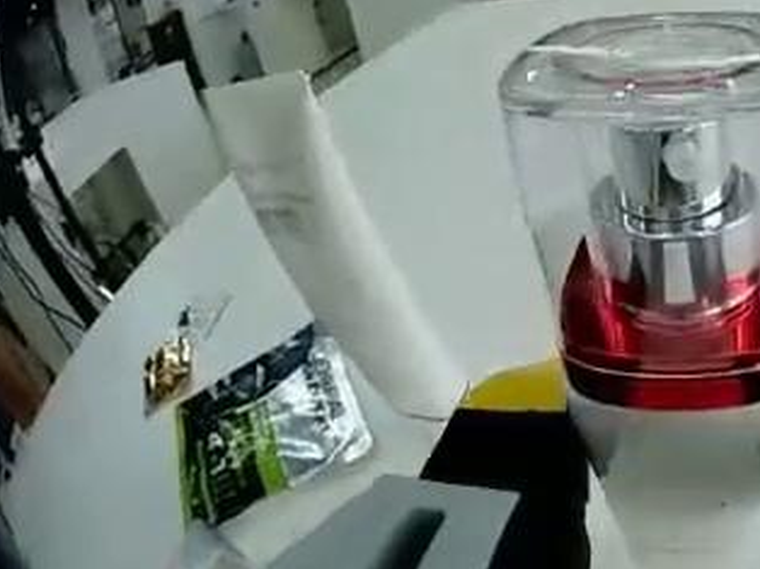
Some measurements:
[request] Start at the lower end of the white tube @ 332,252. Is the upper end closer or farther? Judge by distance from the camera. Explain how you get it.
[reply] Ends: upper 250,69; lower 446,417
Axis, lower to upper (right, down, forward): [-0.43, -0.72, -0.55]
Result: closer
